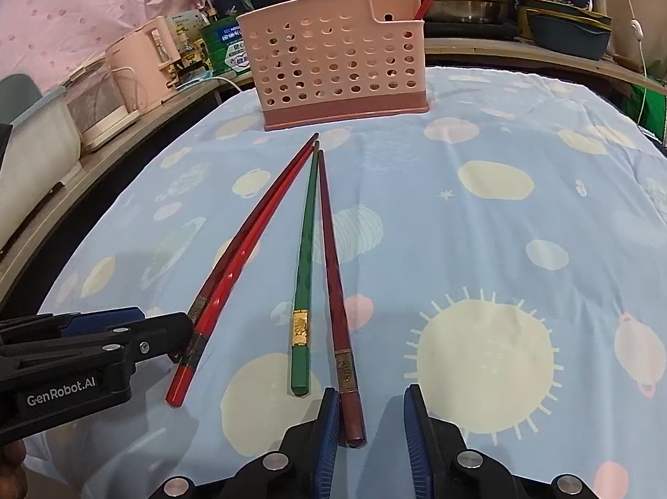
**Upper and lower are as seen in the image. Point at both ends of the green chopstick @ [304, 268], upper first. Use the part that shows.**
[318, 141] and [298, 396]

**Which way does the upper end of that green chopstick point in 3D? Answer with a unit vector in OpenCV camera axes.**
(-0.01, -0.65, 0.76)

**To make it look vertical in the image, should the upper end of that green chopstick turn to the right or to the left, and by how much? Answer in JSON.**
{"turn": "left", "degrees": 4}

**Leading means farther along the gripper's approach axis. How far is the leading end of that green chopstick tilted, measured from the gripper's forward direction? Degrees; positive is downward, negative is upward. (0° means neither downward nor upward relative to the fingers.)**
-38

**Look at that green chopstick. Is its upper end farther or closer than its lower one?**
farther

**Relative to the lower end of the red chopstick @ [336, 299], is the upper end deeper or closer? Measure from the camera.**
deeper

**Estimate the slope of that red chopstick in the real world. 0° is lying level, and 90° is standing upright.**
2°

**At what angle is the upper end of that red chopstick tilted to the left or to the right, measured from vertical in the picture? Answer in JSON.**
{"direction": "left", "degrees": 7}

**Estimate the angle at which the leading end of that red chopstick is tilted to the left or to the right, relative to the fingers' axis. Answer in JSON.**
{"direction": "left", "degrees": 12}

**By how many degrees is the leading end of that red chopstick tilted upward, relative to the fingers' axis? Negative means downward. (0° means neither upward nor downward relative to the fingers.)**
37

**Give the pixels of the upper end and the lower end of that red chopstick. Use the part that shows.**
[320, 151] and [356, 447]

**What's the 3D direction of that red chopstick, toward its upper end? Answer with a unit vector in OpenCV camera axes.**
(-0.08, -0.64, 0.77)

